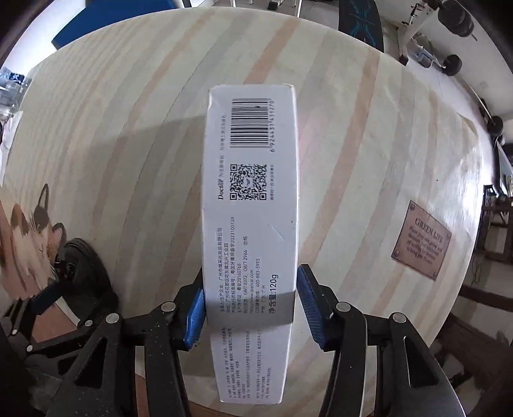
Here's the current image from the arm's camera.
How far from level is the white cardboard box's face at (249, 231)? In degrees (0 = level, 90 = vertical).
2°
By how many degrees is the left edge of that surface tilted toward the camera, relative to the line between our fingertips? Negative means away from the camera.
0
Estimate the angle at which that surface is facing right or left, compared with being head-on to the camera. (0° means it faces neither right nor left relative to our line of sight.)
Left by 1°
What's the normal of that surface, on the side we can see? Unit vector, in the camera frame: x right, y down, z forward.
[0.01, 0.00, -1.00]
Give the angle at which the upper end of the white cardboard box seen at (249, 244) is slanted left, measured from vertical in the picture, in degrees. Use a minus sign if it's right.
-1
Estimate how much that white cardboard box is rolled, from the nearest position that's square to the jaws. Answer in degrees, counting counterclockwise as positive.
-1
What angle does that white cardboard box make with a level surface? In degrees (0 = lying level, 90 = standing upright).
2°
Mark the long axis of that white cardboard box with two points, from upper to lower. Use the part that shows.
(254, 83) and (246, 404)
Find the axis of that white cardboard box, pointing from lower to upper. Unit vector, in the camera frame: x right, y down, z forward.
[0.03, -1.00, 0.01]
